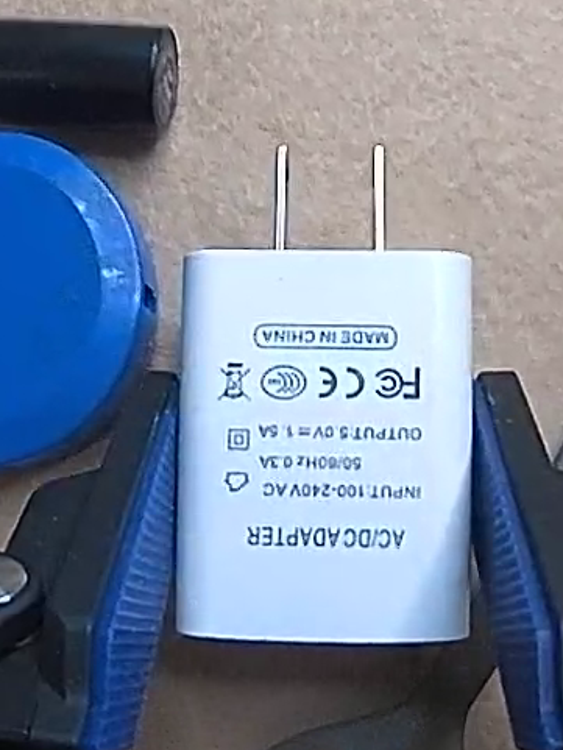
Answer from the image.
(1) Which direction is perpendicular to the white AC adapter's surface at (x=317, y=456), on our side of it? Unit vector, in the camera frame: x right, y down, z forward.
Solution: x=-0.11, y=-0.07, z=-0.99
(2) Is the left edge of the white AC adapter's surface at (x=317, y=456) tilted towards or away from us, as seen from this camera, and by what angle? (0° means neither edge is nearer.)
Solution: 4 degrees away
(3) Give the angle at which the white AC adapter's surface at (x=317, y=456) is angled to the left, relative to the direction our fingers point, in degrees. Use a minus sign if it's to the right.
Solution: 5
